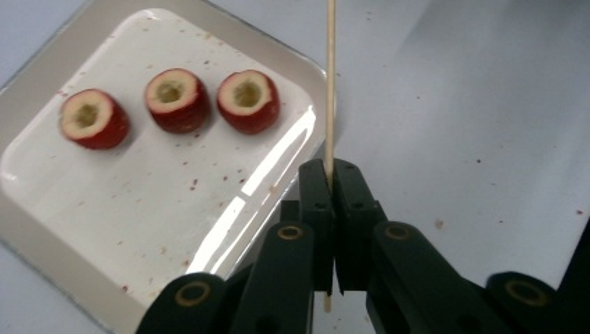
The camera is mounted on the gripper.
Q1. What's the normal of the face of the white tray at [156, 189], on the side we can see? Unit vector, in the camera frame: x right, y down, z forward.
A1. (-0.03, -0.24, -0.97)

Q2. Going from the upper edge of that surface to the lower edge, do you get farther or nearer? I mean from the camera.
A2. nearer

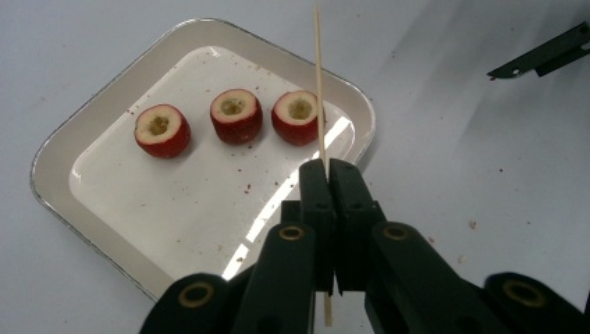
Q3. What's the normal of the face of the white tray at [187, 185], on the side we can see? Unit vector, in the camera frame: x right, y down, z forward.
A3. (-0.02, -0.41, -0.91)

